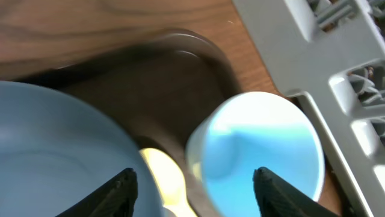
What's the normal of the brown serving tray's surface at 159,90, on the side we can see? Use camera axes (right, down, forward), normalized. [0.21, -0.17, -0.96]
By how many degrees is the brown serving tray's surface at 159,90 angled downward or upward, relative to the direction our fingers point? up by 36 degrees
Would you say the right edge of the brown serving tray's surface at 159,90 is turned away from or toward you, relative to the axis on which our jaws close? away
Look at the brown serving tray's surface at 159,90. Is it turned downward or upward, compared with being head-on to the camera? up
